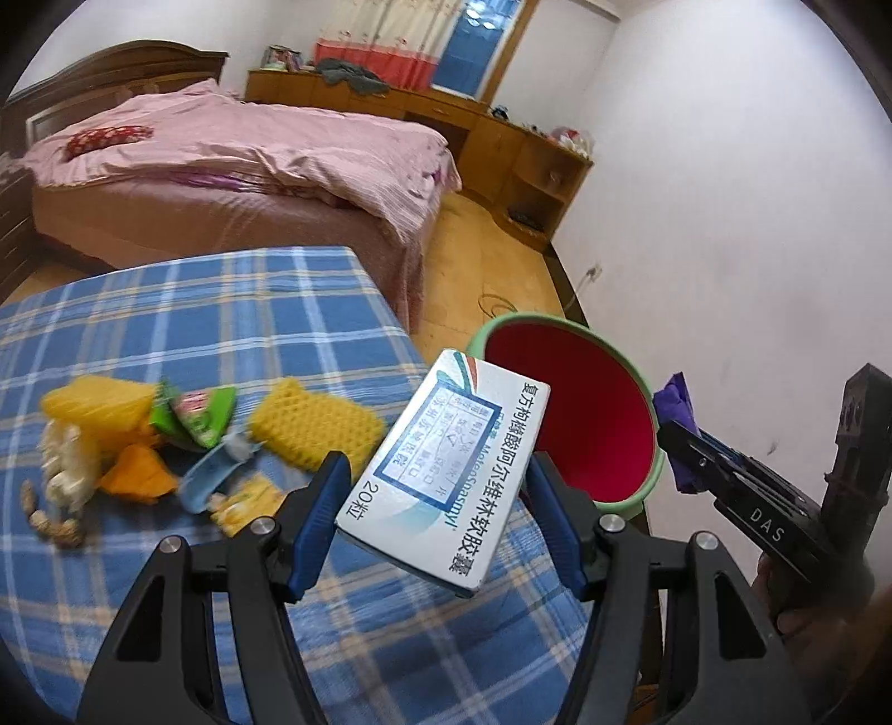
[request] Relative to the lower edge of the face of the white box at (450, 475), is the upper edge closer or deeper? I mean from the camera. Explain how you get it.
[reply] Normal (right, down, forward): [0.07, -0.71, -0.70]
Result: deeper
